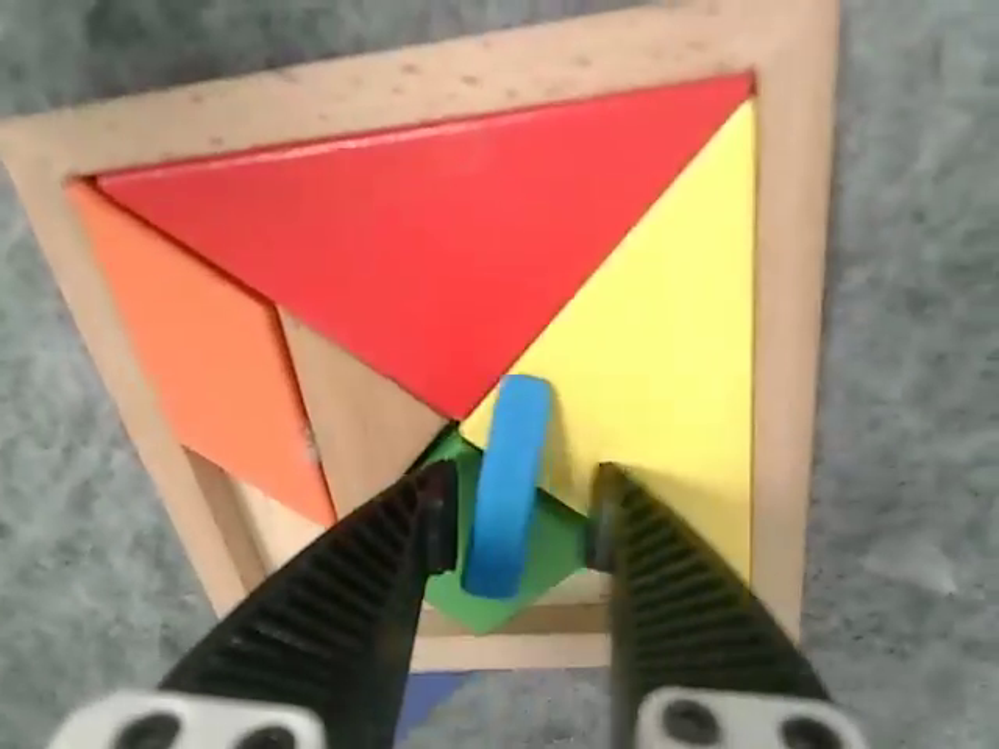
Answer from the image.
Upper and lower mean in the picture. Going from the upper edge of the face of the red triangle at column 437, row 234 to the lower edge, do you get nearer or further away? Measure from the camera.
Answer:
further away
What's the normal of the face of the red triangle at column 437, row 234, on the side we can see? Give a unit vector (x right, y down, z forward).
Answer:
(-0.04, 0.48, -0.88)
